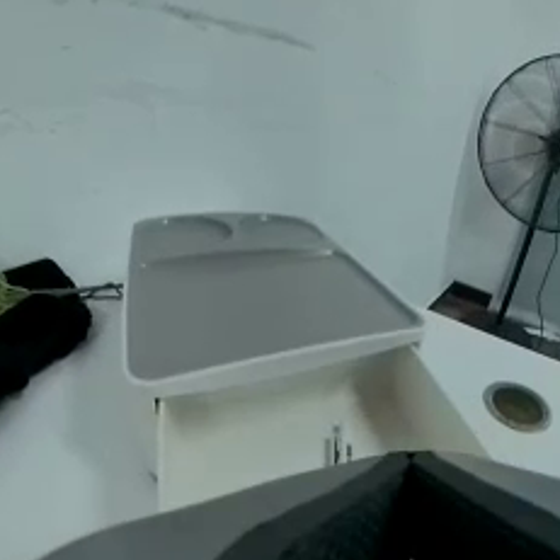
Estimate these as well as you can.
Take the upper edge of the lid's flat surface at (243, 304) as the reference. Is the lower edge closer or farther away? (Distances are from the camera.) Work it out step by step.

Normal (right, down, forward): (0.06, -0.89, -0.45)
Result: closer

